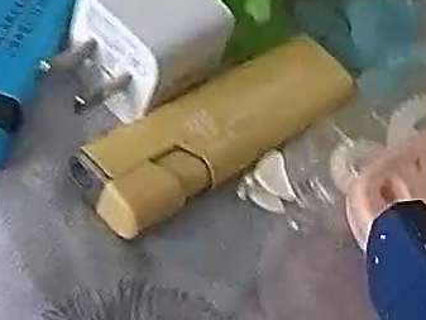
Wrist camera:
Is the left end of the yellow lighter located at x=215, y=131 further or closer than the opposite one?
closer
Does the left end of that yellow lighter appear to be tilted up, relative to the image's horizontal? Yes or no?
no
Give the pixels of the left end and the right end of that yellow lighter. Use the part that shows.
x=91, y=208 and x=337, y=50
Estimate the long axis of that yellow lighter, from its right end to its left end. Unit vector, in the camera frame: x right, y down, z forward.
(-0.69, 0.46, -0.56)
